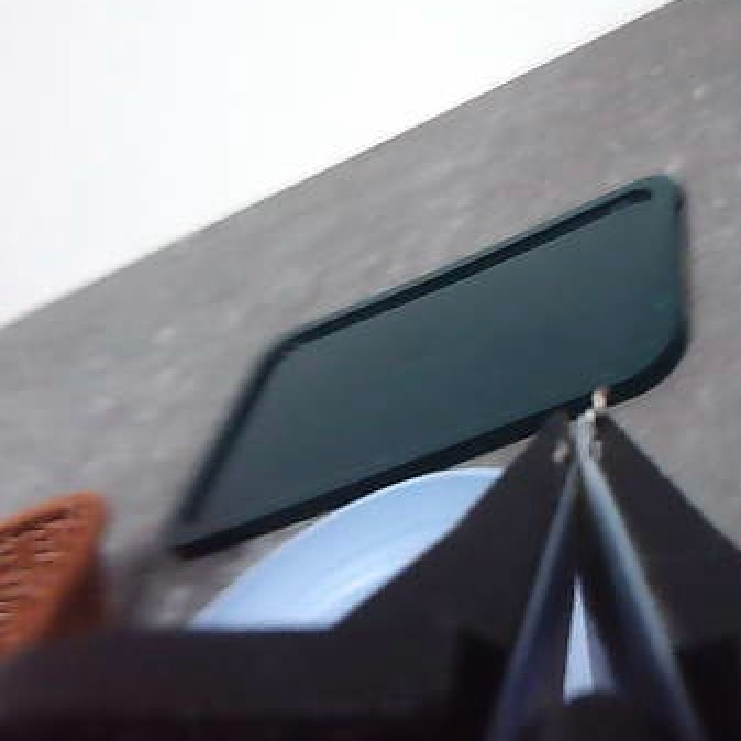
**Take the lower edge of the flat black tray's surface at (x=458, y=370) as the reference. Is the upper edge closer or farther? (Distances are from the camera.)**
Farther.

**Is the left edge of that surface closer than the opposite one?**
No.

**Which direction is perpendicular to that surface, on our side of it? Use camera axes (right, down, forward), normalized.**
[-0.57, -0.71, -0.41]

